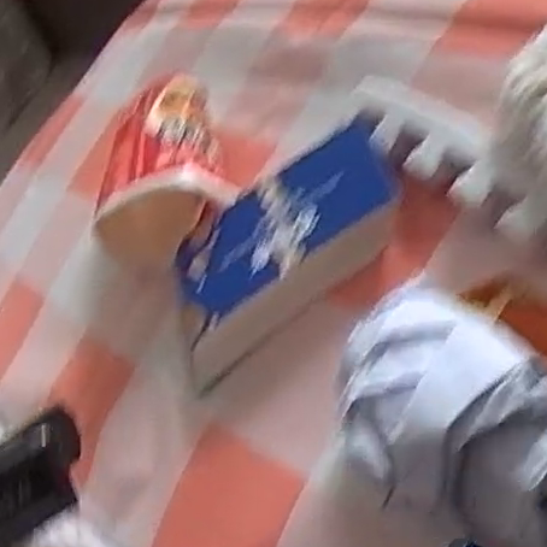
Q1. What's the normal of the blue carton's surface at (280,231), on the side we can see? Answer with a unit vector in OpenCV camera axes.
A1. (-0.54, -0.55, -0.64)

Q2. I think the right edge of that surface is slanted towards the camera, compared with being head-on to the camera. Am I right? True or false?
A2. True.

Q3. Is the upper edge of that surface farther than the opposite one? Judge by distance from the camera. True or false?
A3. True.

